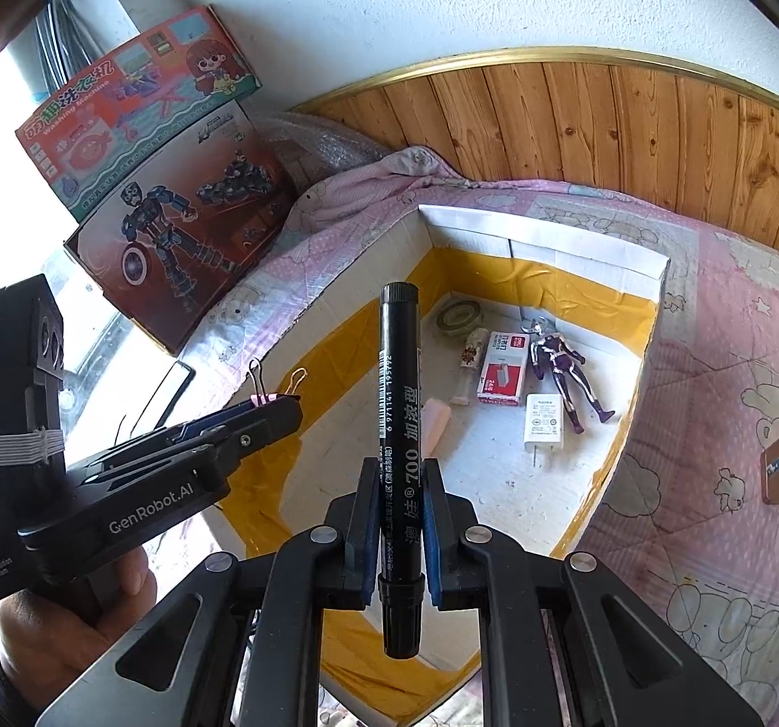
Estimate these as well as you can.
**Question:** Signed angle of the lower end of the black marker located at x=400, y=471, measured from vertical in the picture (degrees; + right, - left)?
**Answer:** 0

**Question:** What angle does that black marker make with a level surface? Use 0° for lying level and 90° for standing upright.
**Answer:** 23°.

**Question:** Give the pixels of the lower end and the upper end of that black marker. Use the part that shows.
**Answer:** x=400, y=658 and x=399, y=282

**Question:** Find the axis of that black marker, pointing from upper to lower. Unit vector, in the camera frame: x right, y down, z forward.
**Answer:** (0.00, 0.97, -0.22)

